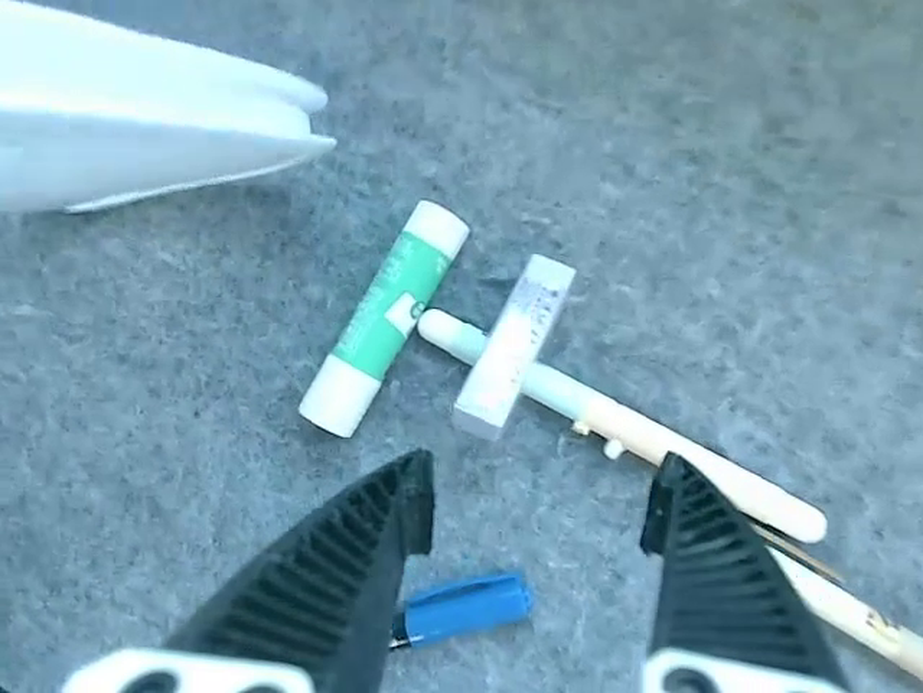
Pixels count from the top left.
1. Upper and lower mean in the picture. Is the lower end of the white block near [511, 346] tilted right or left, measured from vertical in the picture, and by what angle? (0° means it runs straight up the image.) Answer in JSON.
{"direction": "left", "degrees": 28}
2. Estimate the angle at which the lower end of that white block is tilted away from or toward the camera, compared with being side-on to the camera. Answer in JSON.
{"direction": "toward", "degrees": 27}
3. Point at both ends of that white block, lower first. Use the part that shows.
[466, 430] and [557, 261]
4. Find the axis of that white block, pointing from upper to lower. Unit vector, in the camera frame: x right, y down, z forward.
(-0.46, 0.79, -0.41)
